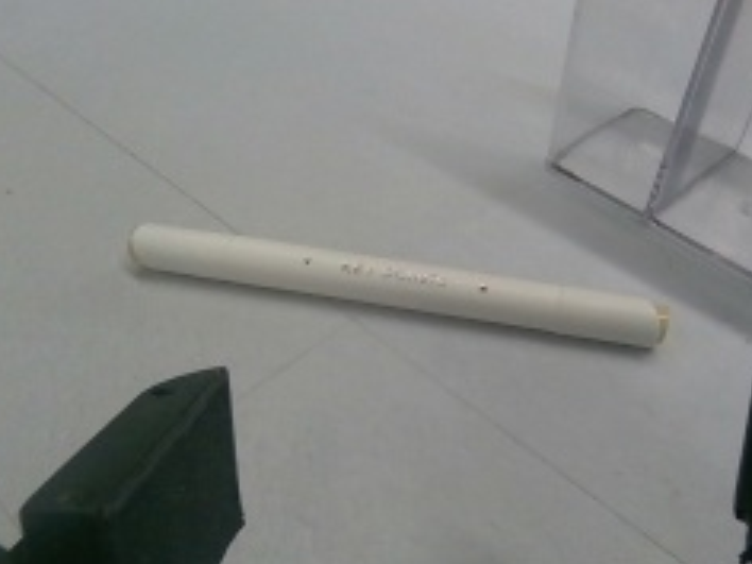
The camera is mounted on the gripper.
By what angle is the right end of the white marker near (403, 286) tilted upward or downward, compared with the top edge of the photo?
down by 9 degrees
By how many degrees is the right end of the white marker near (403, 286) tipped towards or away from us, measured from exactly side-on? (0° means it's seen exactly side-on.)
towards by 9 degrees
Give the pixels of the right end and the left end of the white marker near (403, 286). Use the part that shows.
(668, 328) and (128, 243)
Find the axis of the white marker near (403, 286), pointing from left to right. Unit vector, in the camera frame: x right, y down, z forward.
[0.97, 0.15, -0.18]
